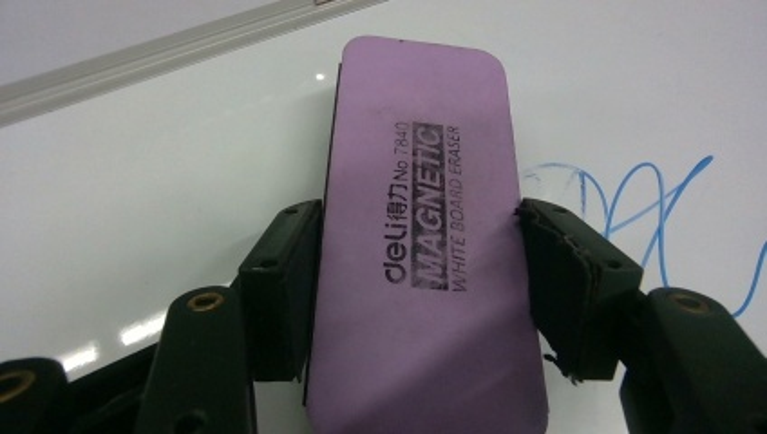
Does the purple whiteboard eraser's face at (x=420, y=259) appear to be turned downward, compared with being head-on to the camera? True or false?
False

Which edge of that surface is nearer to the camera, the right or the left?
The left edge

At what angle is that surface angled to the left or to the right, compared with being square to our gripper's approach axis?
To the right by 9 degrees

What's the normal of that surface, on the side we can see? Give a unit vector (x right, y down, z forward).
[0.12, -0.38, -0.92]

